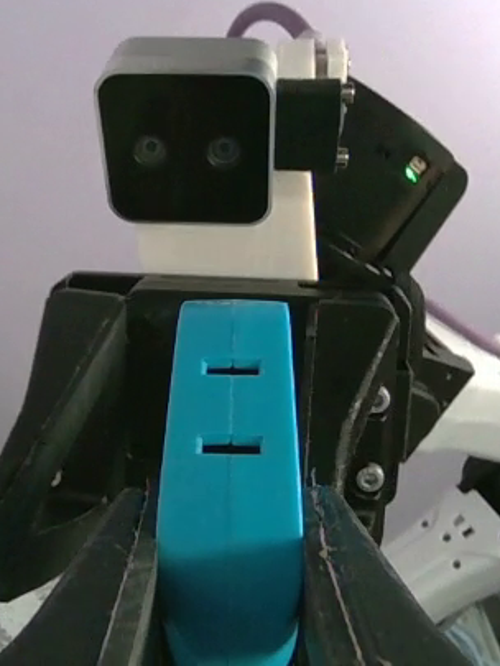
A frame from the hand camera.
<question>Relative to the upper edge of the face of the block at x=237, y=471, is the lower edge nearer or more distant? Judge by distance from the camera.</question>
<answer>nearer</answer>
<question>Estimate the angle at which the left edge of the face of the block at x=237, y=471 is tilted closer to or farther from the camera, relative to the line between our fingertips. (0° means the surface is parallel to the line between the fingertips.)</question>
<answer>1° closer</answer>
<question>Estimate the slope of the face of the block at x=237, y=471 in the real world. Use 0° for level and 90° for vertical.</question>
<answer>40°</answer>
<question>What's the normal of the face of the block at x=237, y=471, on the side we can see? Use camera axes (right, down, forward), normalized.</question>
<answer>[0.02, -0.77, -0.64]</answer>
